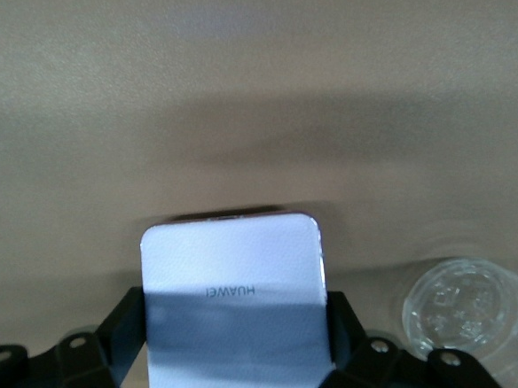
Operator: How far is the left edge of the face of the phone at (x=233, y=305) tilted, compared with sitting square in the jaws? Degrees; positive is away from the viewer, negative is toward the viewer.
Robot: 3
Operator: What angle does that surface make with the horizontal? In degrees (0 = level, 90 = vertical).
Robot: 18 degrees
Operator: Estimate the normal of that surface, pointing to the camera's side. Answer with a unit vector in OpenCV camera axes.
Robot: [-0.06, -0.03, -1.00]
